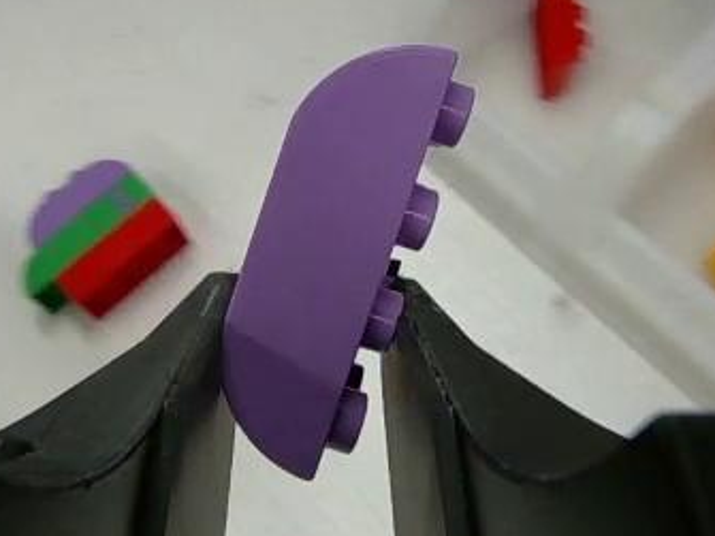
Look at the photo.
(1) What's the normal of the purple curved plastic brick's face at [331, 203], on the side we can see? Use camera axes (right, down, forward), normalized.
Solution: x=-0.08, y=0.08, z=-0.99
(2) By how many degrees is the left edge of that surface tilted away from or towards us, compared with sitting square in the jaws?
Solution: 7 deg away
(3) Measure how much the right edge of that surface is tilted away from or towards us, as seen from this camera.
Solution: 6 deg towards
